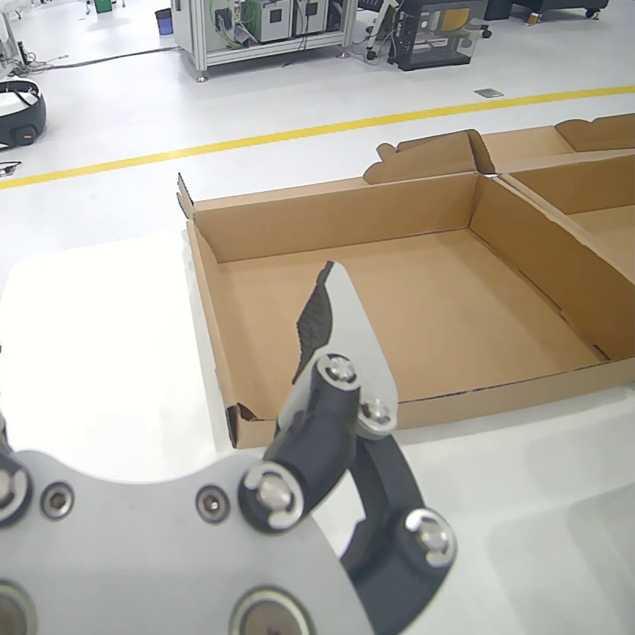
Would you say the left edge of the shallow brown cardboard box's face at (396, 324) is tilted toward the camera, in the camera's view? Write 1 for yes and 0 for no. 1
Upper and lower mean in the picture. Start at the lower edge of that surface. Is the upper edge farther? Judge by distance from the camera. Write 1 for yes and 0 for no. 1
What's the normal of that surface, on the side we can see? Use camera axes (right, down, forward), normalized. x=0.15, y=-0.63, z=-0.76
